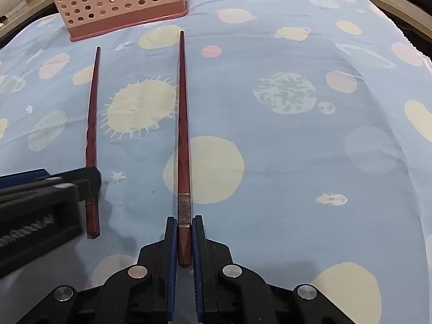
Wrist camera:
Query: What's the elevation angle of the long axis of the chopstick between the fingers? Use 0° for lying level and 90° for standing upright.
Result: 2 degrees
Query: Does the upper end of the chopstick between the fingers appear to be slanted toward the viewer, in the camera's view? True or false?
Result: false
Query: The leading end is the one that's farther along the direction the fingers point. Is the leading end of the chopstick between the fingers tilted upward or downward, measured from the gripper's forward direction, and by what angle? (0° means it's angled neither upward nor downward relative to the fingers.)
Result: upward by 42 degrees
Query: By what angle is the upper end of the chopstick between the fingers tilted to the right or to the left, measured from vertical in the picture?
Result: to the left by 1 degree
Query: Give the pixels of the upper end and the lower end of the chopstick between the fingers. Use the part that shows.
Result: (182, 30) and (185, 267)
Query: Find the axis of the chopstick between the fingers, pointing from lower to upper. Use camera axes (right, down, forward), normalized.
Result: [-0.09, -0.82, 0.56]
